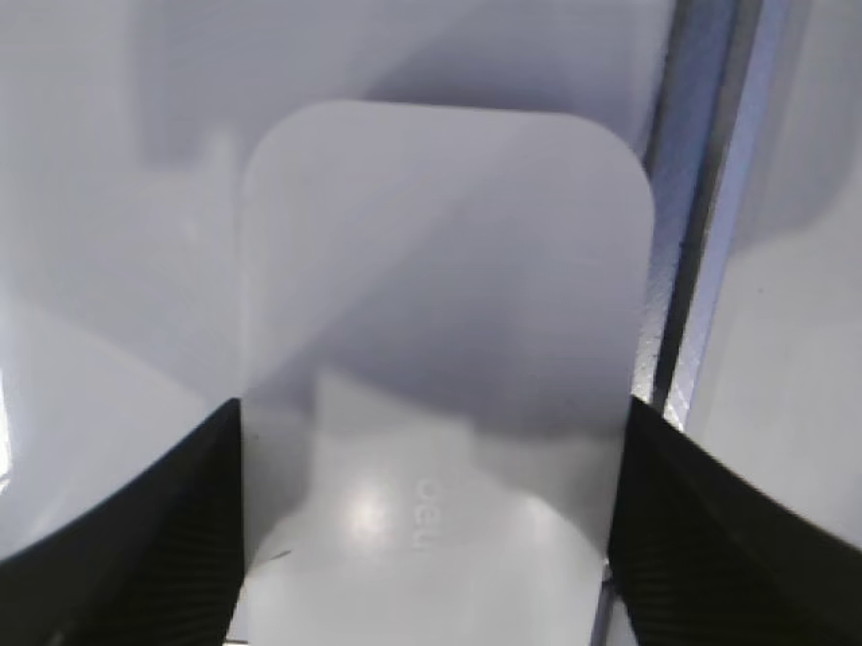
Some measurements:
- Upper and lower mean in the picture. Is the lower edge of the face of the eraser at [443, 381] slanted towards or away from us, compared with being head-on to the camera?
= away
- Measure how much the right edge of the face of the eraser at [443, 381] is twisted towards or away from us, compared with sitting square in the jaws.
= away by 1°
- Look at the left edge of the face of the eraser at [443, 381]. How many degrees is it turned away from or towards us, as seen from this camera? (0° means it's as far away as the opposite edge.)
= towards by 3°
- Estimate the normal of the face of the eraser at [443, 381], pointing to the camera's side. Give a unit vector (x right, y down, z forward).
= x=0.03, y=0.25, z=-0.97
